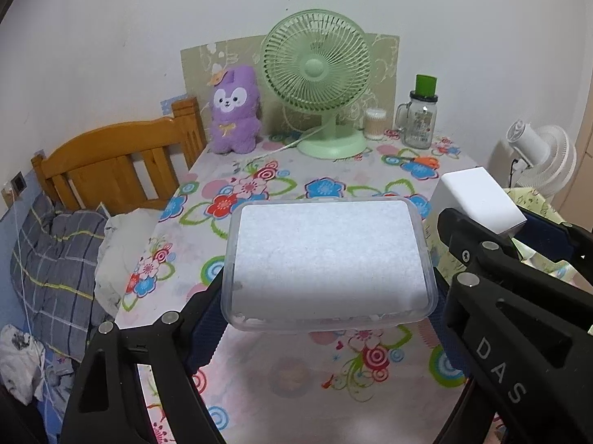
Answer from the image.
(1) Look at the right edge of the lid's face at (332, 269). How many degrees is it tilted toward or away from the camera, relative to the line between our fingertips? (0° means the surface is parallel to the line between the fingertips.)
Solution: away by 1 degree
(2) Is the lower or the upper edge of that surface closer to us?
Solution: lower
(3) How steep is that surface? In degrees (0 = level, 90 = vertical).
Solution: 19 degrees
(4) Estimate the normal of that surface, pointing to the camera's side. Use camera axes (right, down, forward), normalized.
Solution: [-0.09, -0.48, -0.87]
